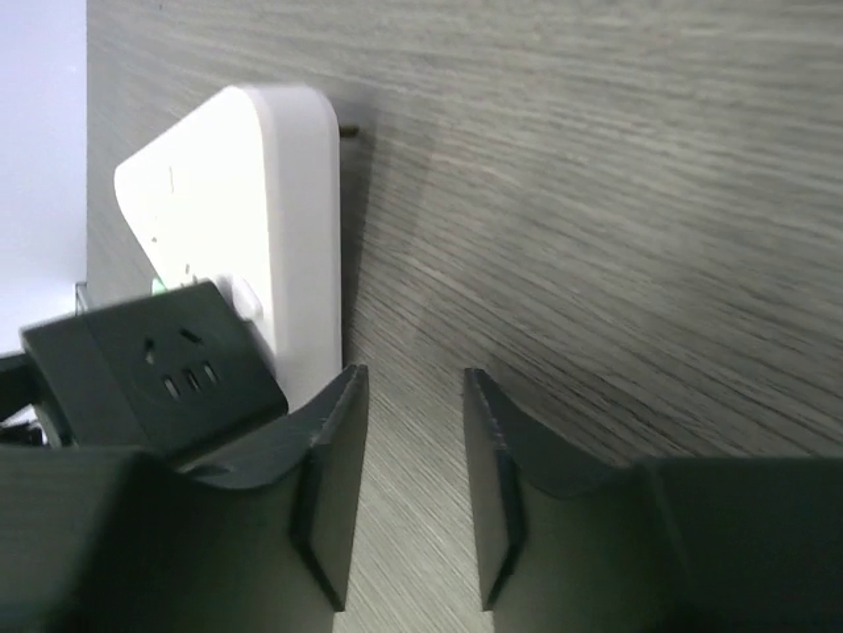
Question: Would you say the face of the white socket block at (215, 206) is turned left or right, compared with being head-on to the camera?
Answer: Left.

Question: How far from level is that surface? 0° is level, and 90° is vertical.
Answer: 12°.

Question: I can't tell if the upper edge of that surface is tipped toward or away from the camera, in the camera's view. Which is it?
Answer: Toward the camera.

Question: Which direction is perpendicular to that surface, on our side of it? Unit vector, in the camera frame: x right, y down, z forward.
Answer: [-0.70, 0.27, -0.66]

